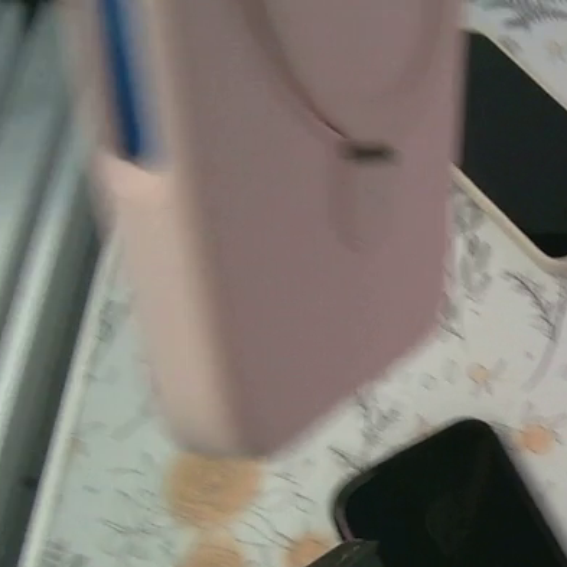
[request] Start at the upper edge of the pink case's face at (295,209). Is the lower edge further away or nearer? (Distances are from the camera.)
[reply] Further away.
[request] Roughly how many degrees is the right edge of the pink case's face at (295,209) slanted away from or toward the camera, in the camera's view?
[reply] 49° away.
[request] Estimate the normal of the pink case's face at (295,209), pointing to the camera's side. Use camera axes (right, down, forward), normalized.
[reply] [0.75, 0.16, -0.65]
